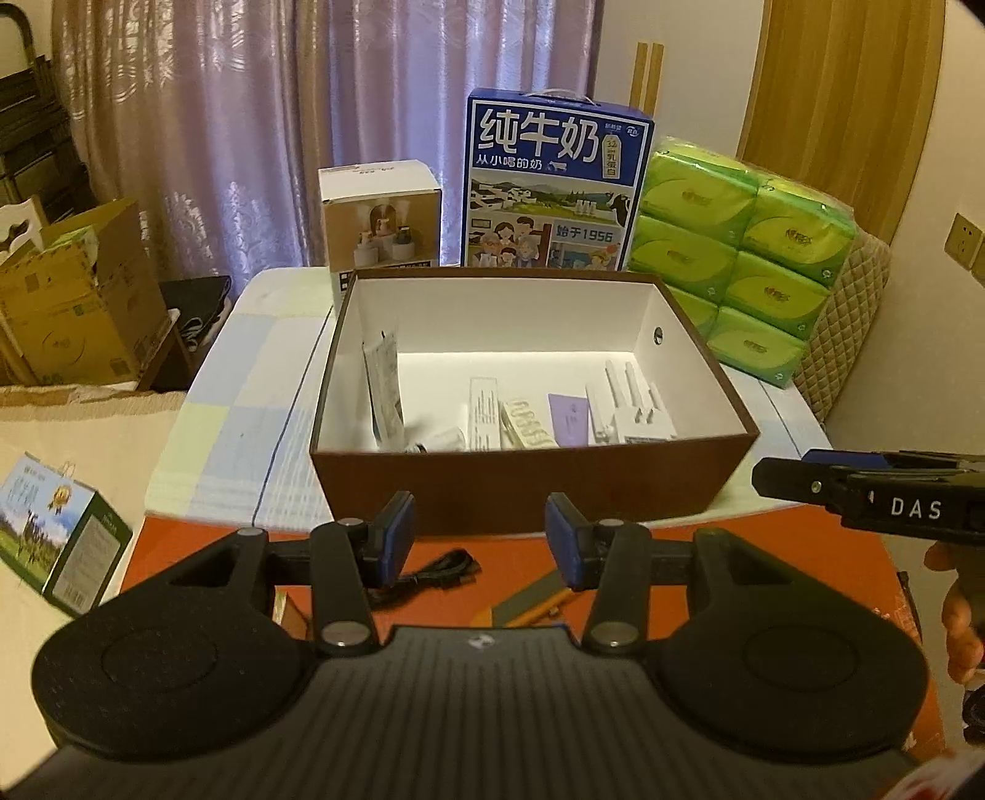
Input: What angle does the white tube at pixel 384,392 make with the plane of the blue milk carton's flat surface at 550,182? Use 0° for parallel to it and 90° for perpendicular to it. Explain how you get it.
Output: Ends: lower 391,453; upper 378,331
Axis, upper to lower (right, down, forward): [-0.07, 0.75, 0.66]
Other normal: [-0.04, 0.70, -0.71]
Result: 4°
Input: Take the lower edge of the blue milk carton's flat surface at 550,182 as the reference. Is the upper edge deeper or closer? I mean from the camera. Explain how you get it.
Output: Normal (right, down, forward): [-0.04, 0.70, -0.71]
Result: closer
